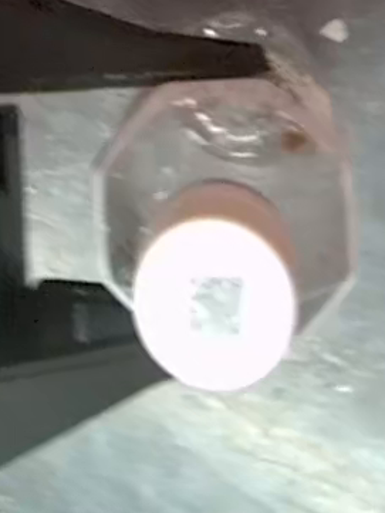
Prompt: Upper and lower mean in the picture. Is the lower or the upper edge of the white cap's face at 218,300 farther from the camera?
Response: lower

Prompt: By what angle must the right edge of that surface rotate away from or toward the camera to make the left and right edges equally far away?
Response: turn it away from the camera by 2°

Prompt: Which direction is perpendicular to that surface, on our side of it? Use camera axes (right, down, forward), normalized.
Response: (-0.05, 0.28, -0.96)

